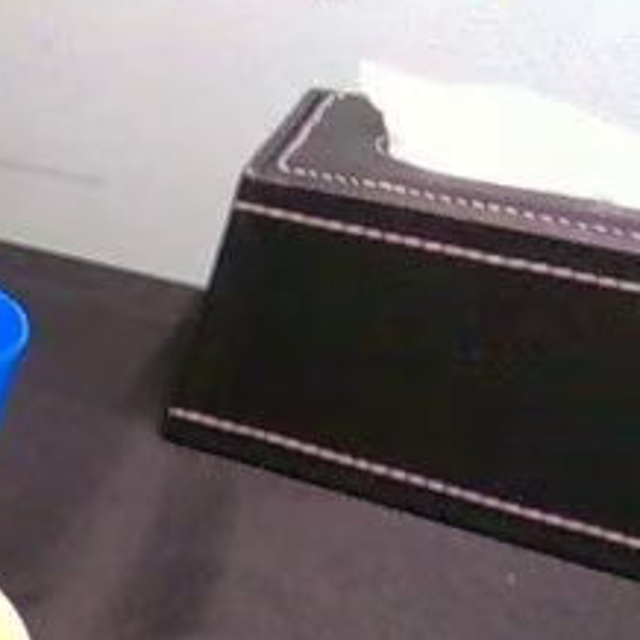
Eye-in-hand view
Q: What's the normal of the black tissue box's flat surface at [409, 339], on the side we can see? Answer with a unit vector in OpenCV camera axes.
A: x=-0.14, y=0.35, z=-0.93
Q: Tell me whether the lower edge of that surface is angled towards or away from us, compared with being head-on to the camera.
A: Away.
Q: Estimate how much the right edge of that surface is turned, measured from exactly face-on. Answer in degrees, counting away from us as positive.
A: -5
